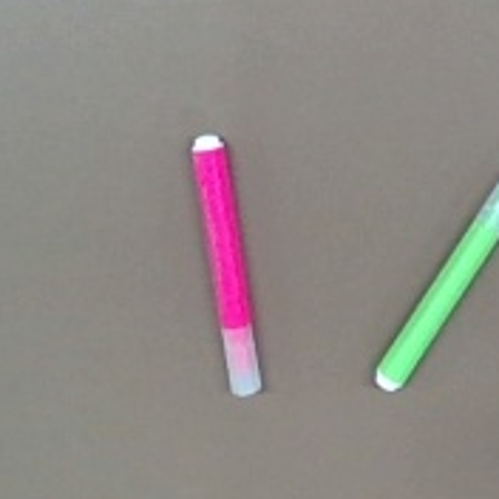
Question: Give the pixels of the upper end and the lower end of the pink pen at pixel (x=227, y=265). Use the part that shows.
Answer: (x=209, y=134) and (x=246, y=396)

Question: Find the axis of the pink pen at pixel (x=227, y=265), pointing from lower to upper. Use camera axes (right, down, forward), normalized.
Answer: [-0.13, -0.97, -0.18]

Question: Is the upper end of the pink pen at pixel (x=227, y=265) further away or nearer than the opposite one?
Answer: Nearer.

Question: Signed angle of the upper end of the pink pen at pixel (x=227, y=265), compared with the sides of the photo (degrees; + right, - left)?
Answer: -8

